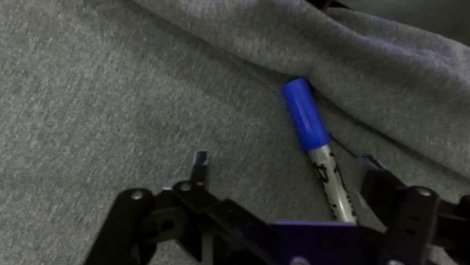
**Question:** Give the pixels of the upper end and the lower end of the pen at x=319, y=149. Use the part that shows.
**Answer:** x=291, y=80 and x=349, y=224

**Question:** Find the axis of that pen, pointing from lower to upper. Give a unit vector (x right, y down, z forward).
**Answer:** [-0.37, -0.93, -0.01]

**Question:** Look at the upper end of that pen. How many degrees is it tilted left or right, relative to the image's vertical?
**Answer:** left by 22 degrees

